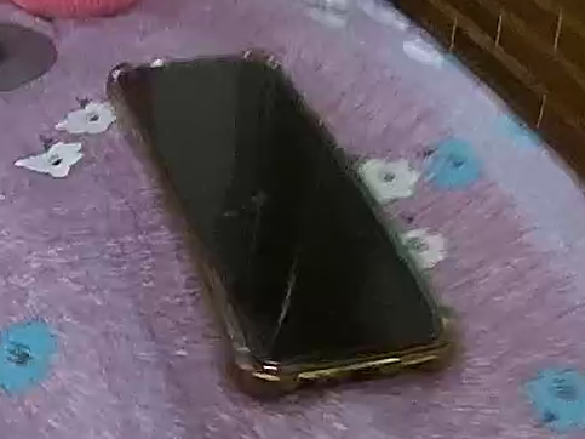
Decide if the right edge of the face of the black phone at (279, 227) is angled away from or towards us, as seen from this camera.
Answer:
Away
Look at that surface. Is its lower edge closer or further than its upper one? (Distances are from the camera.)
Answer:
Closer
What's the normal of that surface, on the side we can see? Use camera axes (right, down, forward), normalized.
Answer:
x=0.15, y=-0.75, z=-0.64
